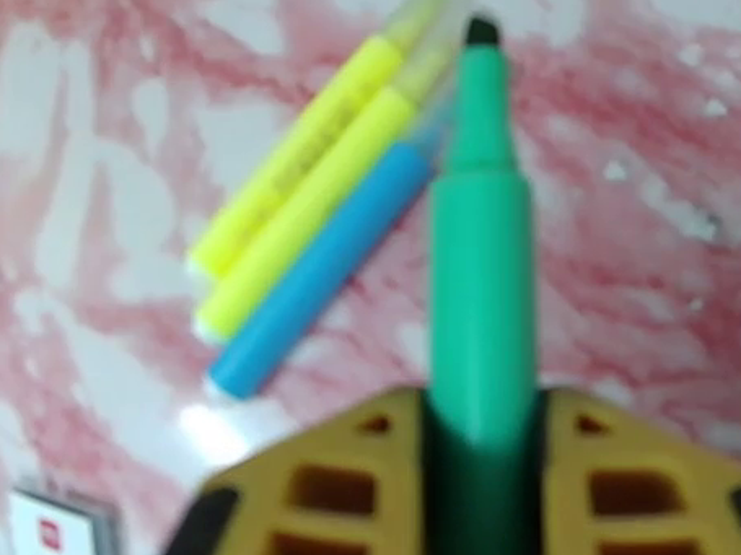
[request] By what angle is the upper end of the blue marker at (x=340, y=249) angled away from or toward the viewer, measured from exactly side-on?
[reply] toward by 1 degree
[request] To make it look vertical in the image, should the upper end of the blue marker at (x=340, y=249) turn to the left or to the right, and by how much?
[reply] turn it left by 39 degrees
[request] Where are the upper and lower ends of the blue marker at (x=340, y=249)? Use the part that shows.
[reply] (x=461, y=100) and (x=222, y=393)
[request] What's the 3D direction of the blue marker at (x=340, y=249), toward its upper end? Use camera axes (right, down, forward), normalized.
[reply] [0.63, -0.78, -0.03]
